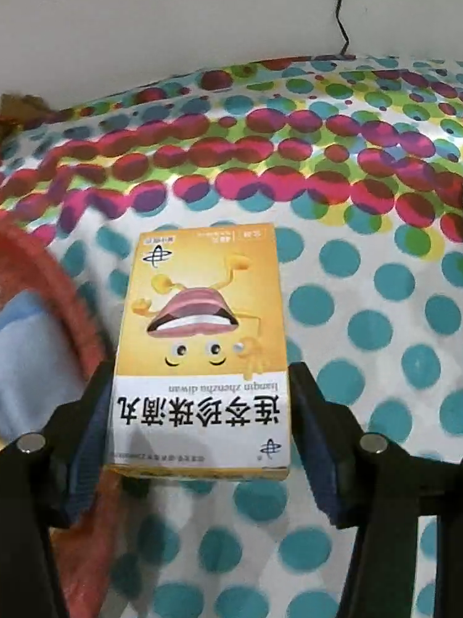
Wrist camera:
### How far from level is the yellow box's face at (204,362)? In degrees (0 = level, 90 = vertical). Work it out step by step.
Normal (right, down, forward): (-0.05, -0.46, -0.88)
Up: (-0.08, -0.41, -0.91)
Result: 4°.

